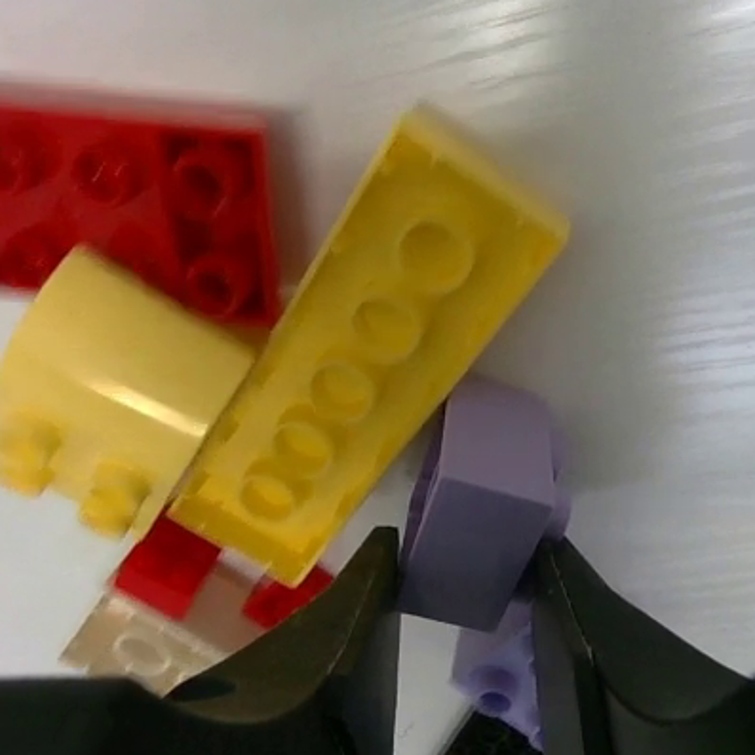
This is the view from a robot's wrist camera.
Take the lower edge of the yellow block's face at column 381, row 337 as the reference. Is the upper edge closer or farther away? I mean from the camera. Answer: Closer
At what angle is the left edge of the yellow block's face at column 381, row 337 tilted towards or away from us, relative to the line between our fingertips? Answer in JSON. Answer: {"direction": "away", "degrees": 3}
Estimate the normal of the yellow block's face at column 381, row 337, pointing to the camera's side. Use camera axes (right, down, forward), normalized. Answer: (-0.17, 0.44, -0.88)
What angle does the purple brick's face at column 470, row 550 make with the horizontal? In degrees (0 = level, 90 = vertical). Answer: 6°
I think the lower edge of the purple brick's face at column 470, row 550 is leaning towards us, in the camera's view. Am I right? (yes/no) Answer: No
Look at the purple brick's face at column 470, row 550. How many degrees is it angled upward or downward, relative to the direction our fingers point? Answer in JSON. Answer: {"direction": "up", "degrees": 14}
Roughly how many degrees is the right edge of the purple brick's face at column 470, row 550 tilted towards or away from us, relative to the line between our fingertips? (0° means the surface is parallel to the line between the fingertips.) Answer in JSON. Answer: {"direction": "towards", "degrees": 3}
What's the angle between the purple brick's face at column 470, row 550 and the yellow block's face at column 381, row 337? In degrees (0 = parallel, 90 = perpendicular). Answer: 4°
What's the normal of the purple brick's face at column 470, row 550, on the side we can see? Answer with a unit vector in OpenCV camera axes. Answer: (-0.15, 0.51, -0.85)
